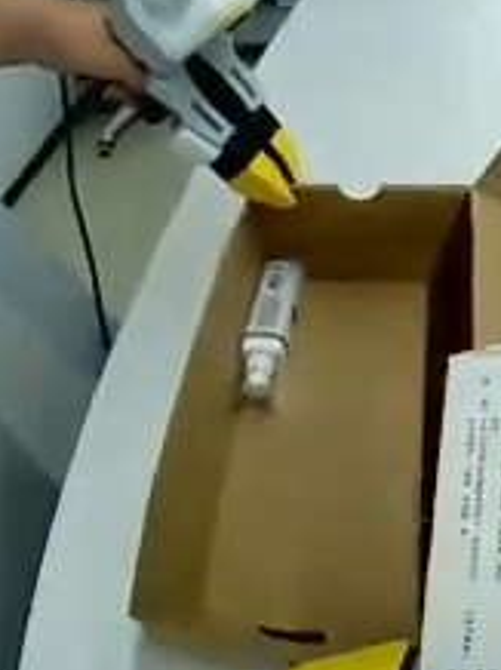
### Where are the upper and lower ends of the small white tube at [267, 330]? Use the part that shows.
[287, 260] and [249, 400]

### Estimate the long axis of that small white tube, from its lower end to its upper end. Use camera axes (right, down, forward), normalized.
(0.23, -0.81, 0.54)

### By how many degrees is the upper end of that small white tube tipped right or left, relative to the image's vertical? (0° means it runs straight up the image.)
right by 15 degrees

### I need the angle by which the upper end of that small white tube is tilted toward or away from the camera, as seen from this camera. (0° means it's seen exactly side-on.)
away by 34 degrees

